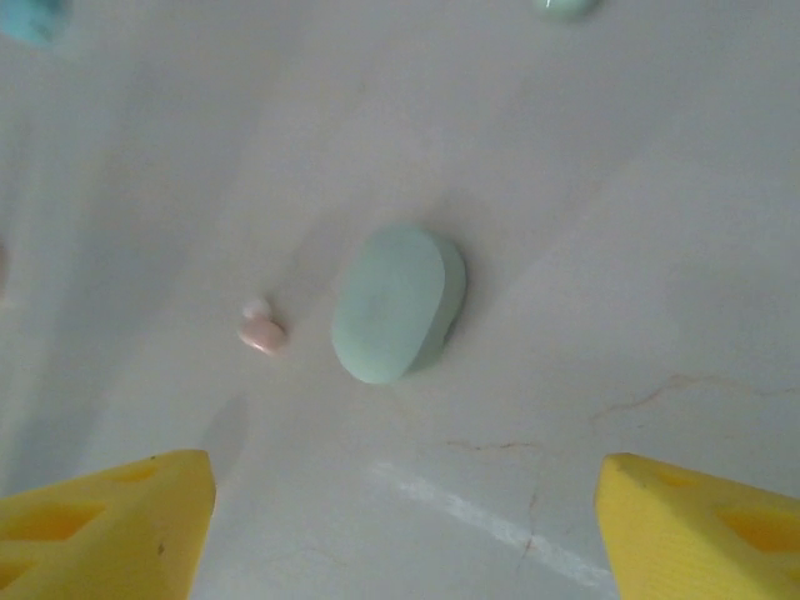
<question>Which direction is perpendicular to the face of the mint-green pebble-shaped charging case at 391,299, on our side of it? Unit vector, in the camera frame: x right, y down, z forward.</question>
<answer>(-0.55, -0.14, -0.82)</answer>
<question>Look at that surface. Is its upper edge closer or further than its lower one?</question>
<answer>further</answer>
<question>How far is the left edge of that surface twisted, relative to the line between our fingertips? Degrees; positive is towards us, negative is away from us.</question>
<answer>-33</answer>
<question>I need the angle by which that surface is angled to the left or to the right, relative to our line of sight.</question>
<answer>35° left</answer>
